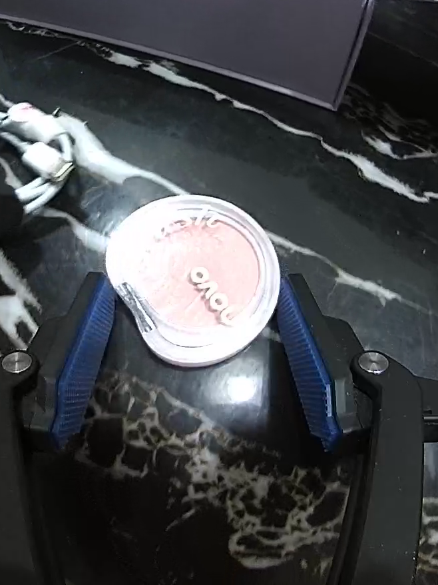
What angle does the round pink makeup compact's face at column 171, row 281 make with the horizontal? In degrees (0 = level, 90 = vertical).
4°

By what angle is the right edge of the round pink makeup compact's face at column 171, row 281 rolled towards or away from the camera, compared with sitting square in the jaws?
towards by 3°

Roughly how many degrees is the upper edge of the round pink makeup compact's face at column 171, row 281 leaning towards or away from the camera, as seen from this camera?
away by 17°

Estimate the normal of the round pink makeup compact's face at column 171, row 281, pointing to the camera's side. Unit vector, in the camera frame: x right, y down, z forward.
(0.00, -0.27, -0.96)

